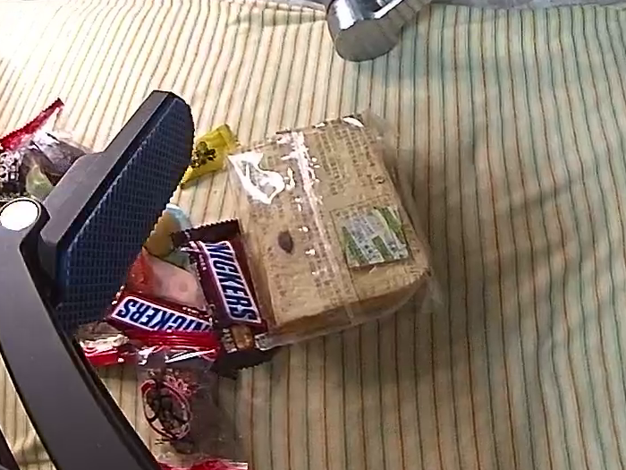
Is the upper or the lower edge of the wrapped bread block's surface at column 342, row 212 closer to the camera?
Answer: The lower edge
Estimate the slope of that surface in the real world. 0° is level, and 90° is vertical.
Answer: 3 degrees
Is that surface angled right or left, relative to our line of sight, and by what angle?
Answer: 4 degrees left
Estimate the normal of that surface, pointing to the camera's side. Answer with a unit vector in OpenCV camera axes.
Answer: x=-0.11, y=-0.31, z=-0.94
